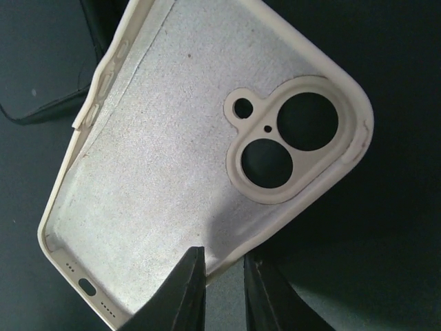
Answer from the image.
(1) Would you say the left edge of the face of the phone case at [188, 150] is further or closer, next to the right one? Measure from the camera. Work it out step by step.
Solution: Normal (right, down, forward): x=-0.38, y=0.25, z=-0.89
Result: further
